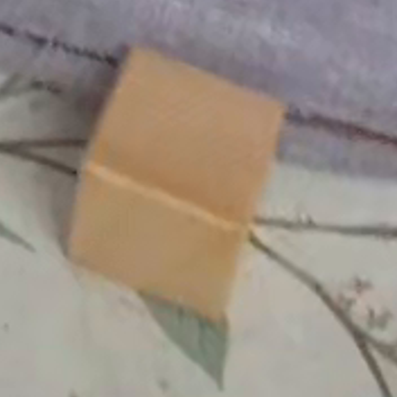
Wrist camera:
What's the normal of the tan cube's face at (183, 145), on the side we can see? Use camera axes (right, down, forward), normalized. [0.17, -0.51, -0.84]
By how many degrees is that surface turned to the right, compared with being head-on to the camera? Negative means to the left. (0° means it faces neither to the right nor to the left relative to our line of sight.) 11
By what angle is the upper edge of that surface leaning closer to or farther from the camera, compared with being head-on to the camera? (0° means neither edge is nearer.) 33° farther.
